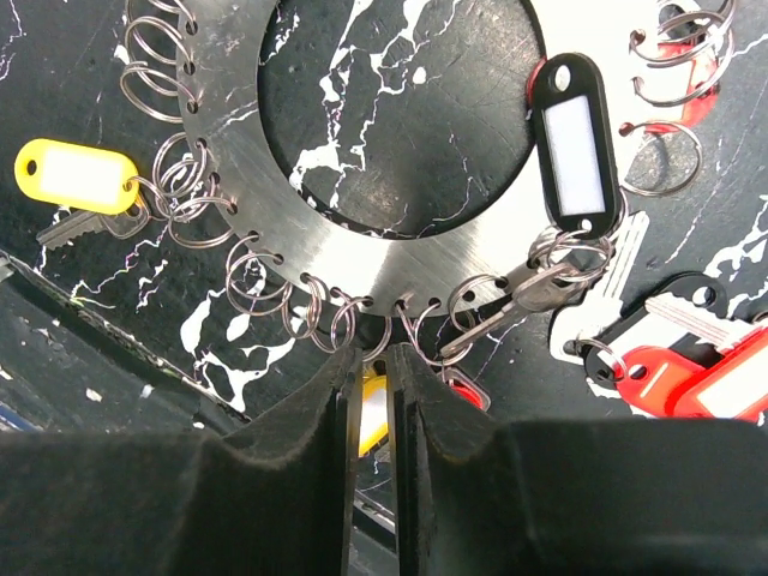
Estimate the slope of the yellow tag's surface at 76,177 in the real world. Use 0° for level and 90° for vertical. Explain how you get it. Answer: Normal (right, down, forward): [-0.12, 0.24, -0.96]
Up: [-0.18, 0.33, -0.93]
Result: 7°
